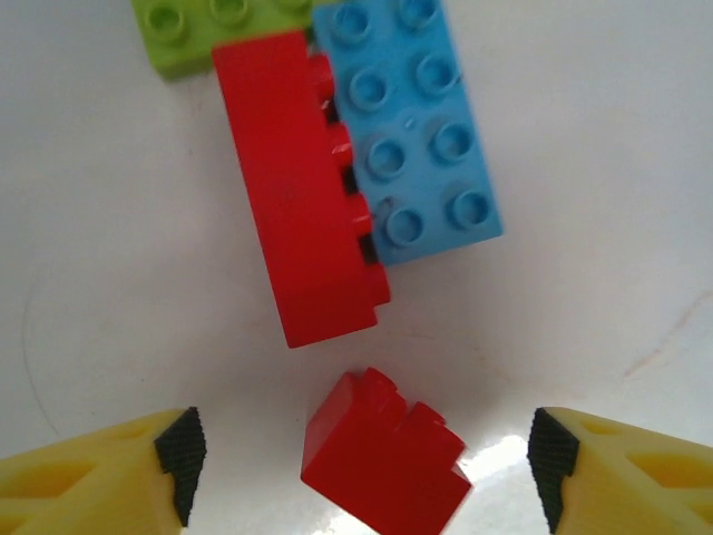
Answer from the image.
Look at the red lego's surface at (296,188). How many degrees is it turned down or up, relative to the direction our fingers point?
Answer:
26° up
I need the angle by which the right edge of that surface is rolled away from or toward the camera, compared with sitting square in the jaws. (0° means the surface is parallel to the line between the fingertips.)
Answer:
4° away from the camera
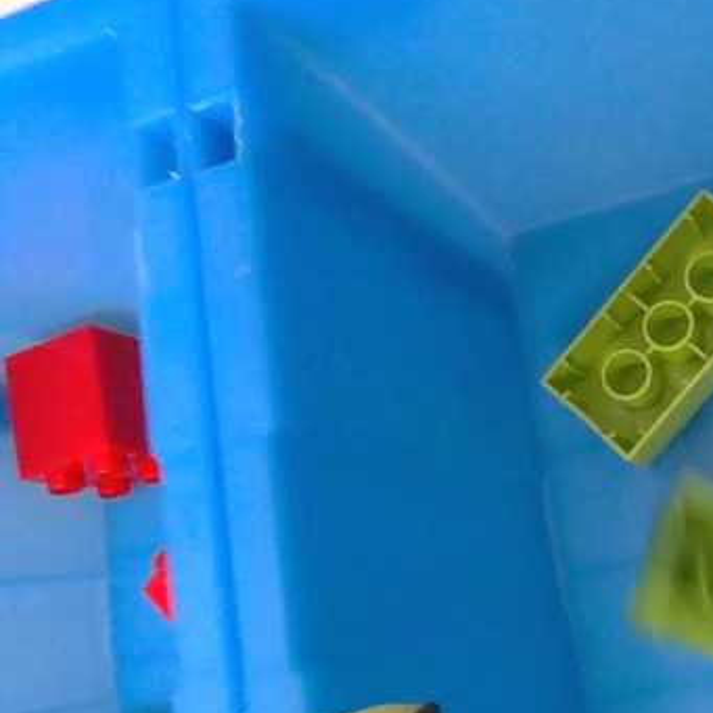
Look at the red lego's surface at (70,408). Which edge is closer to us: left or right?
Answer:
The right edge
